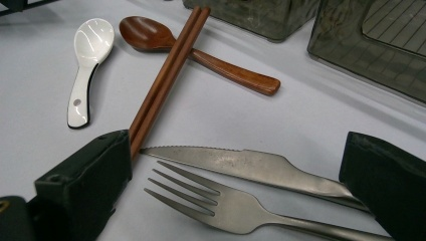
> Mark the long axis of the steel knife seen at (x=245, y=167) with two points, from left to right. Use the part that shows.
(x=142, y=143) and (x=369, y=196)
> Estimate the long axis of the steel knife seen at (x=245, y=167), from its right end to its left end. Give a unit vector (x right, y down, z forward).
x=-0.94, y=-0.17, z=0.29
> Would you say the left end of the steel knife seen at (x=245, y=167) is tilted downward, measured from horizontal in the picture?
No.
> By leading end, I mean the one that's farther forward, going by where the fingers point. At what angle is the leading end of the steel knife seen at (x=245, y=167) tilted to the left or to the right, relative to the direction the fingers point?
Left by 71 degrees.
